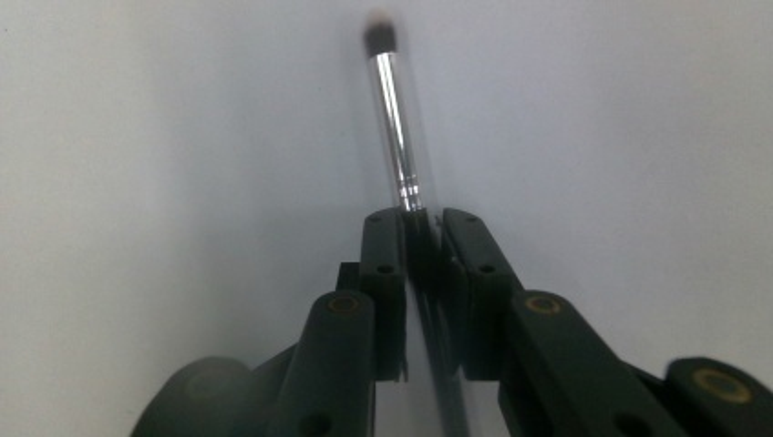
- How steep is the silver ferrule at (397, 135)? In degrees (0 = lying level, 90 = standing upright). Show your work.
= Ends: upper (380, 54); lower (413, 211)
Axis, lower to upper (right, down, forward): (-0.21, -0.98, -0.06)
Up: (-0.04, 0.08, -1.00)
Result: 1 deg
